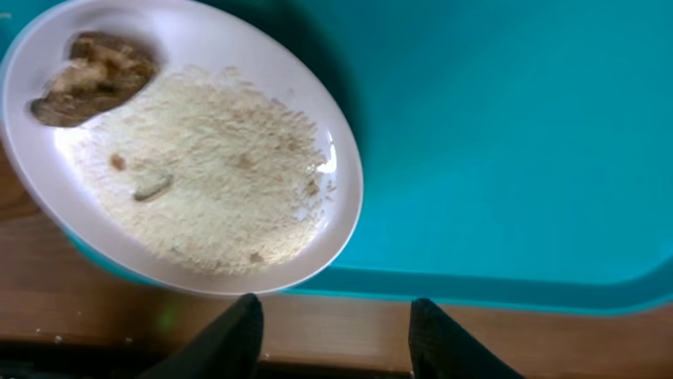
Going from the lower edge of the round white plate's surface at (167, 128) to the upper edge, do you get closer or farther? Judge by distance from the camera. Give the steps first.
Normal (right, down, forward): x=-0.04, y=0.58, z=-0.81
Result: Closer.
